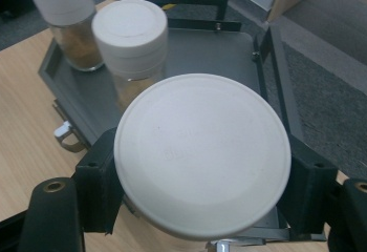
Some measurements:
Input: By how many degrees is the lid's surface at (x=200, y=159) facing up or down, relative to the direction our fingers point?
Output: 44 degrees up.
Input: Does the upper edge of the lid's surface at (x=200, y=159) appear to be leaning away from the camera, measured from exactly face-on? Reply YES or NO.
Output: YES
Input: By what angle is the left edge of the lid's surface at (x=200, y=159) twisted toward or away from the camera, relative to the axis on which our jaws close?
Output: 1 degree toward the camera.
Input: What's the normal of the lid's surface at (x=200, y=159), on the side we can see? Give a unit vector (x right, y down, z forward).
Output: (0.06, -0.45, -0.89)
